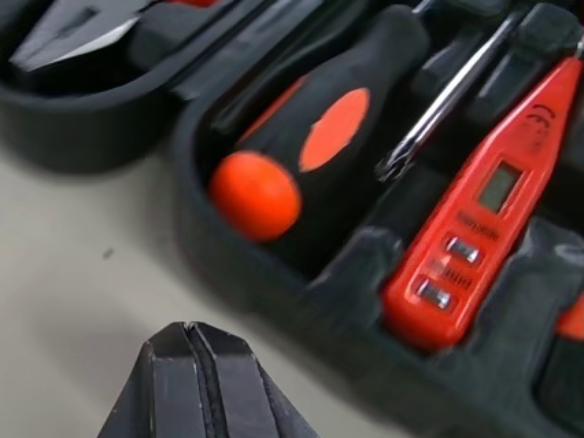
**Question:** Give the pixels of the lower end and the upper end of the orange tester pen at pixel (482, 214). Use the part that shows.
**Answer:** (408, 343) and (573, 57)

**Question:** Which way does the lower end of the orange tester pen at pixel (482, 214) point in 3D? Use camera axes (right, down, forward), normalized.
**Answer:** [-0.47, 0.61, -0.64]

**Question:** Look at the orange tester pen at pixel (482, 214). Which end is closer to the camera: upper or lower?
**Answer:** The lower end

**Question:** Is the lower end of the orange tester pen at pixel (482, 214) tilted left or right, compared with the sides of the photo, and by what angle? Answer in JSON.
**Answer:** {"direction": "left", "degrees": 30}

